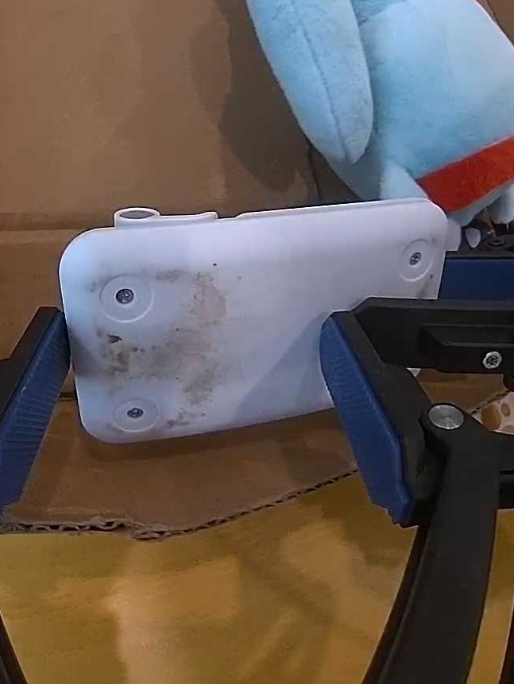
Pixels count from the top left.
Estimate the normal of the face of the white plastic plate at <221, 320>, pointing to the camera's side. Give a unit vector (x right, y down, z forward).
x=0.29, y=0.51, z=-0.81
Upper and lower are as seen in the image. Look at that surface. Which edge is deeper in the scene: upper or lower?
Lower
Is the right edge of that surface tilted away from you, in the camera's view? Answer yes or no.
Yes
